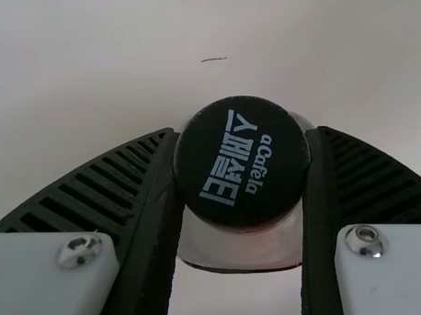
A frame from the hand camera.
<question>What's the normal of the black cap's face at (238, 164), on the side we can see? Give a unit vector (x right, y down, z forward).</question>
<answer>(-0.11, -0.32, -0.94)</answer>
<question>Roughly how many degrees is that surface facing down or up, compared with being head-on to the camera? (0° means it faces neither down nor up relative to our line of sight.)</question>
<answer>18° up</answer>
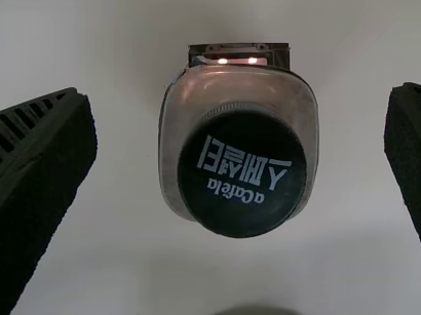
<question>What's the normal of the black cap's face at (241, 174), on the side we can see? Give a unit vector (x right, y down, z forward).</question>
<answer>(-0.06, 0.29, -0.96)</answer>
